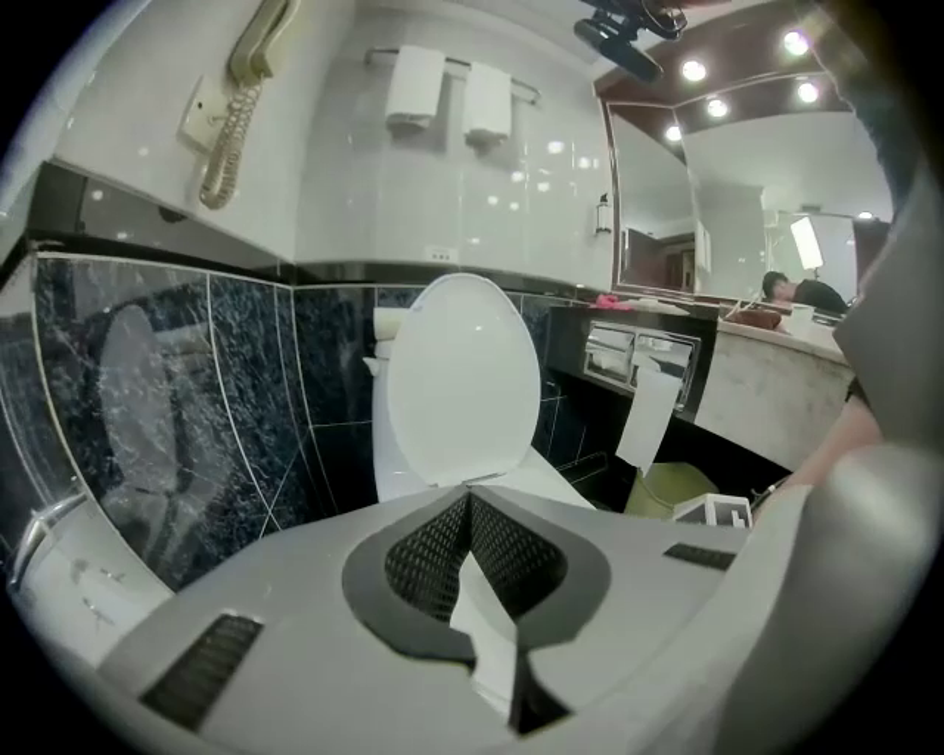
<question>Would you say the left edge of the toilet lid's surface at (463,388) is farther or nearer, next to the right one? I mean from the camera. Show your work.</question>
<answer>Normal (right, down, forward): x=0.36, y=0.04, z=-0.93
Result: Nearer.</answer>
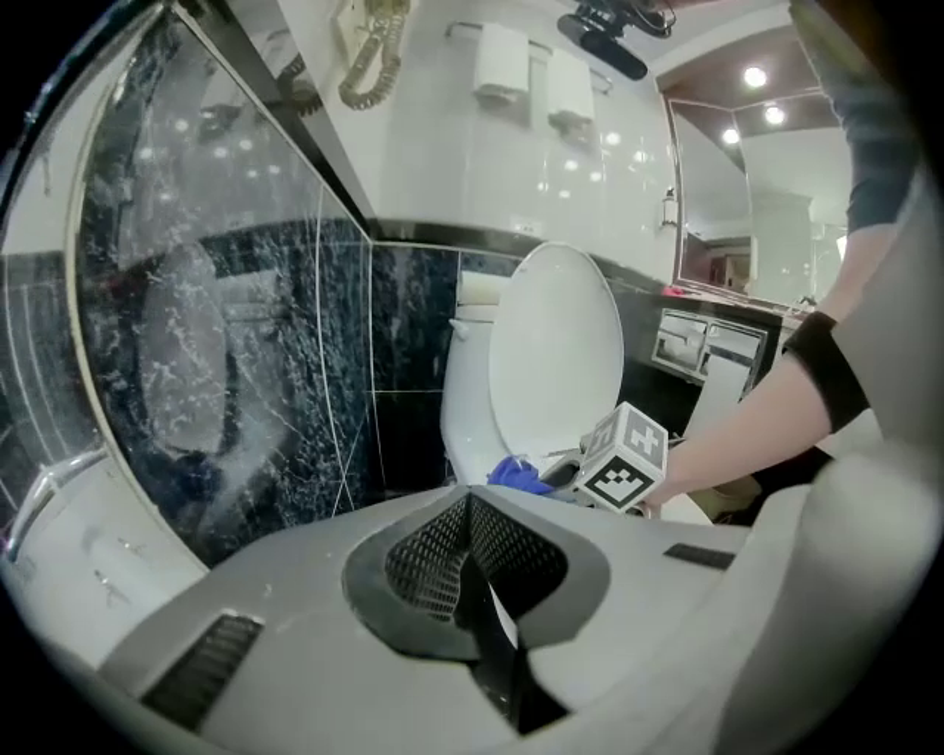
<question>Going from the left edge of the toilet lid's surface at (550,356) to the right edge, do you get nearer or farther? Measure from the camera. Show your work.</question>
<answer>Normal (right, down, forward): x=0.26, y=0.11, z=-0.96
Result: Farther.</answer>
